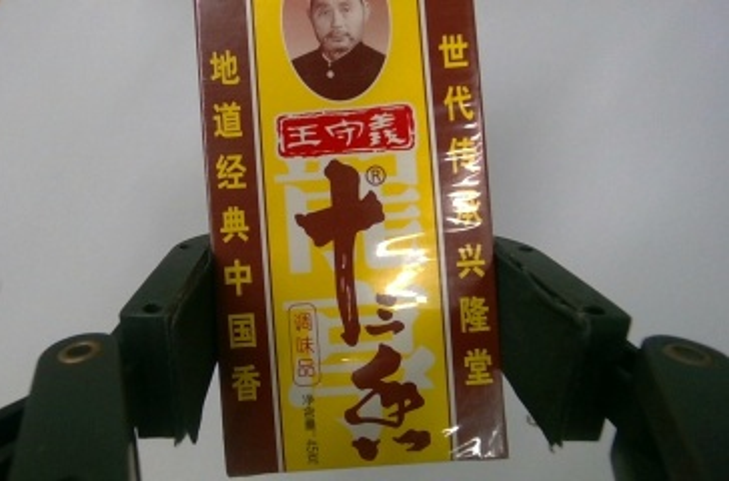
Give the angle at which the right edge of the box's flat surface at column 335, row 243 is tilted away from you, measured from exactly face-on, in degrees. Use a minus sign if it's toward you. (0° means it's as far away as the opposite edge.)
3
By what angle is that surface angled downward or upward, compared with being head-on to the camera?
2° down.
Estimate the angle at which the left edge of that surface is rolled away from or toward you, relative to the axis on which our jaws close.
0°.
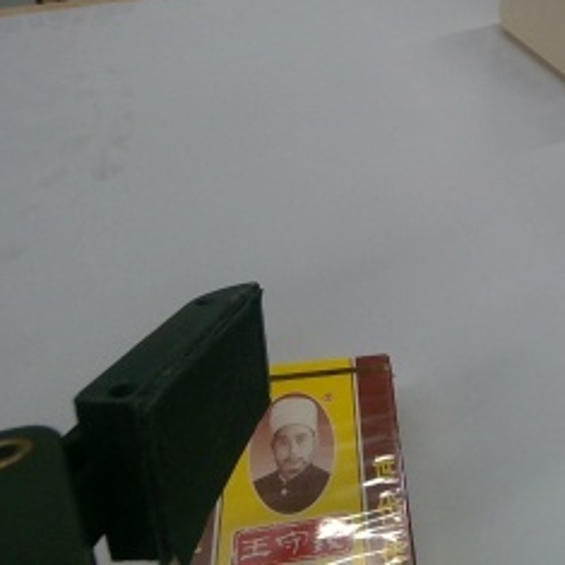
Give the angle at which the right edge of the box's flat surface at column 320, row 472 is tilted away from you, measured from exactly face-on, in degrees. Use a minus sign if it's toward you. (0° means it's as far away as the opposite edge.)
-8
